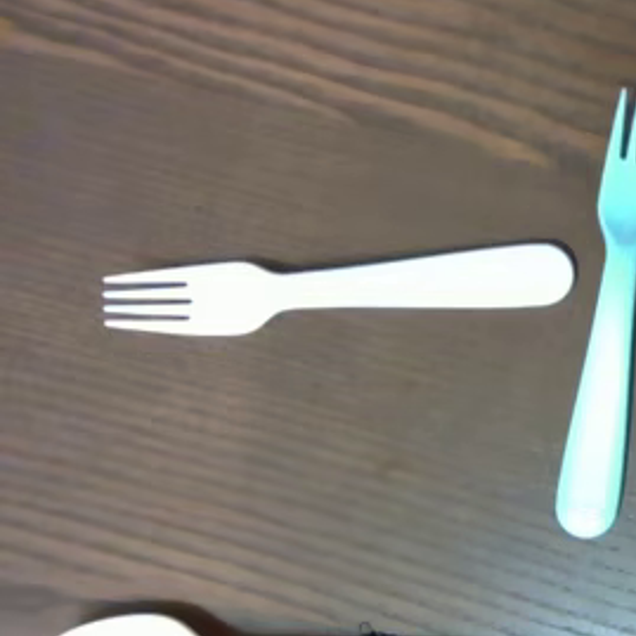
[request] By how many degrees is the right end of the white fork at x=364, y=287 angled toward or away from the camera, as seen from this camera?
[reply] 27° toward the camera.
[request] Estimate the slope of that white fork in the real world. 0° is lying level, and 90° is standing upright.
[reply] 1°.
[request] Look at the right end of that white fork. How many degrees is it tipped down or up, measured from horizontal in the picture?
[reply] 4° up.
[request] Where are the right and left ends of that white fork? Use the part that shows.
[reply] x=573, y=271 and x=101, y=308
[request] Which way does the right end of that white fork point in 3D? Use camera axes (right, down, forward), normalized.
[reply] x=0.88, y=-0.10, z=-0.47
